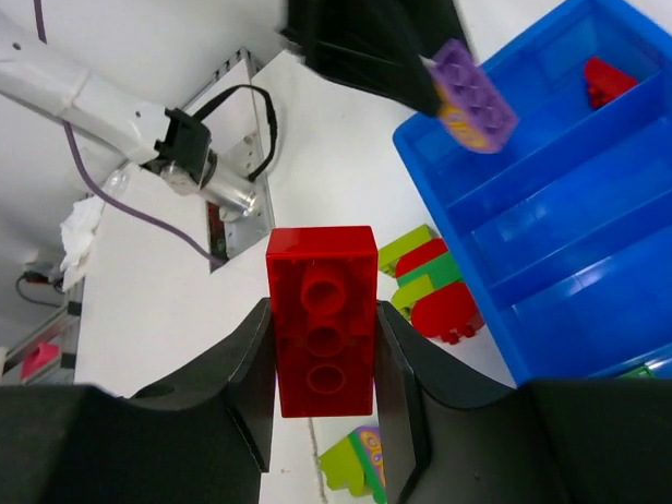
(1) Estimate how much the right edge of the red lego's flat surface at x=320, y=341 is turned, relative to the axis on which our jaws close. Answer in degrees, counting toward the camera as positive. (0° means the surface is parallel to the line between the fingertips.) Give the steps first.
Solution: Normal (right, down, forward): [0.04, 0.41, -0.91]
Line between the fingertips: [1.00, -0.01, 0.01]
Result: -2
